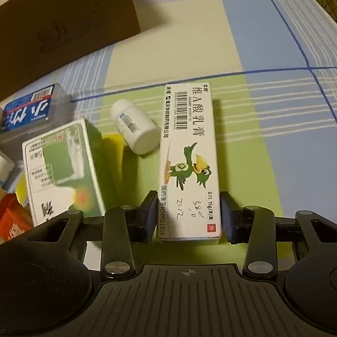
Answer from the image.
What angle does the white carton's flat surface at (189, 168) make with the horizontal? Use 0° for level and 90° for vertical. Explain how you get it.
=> Normal (right, down, forward): [-0.12, -0.39, -0.91]
Up: [-0.19, -0.39, -0.90]
Result: 4 degrees
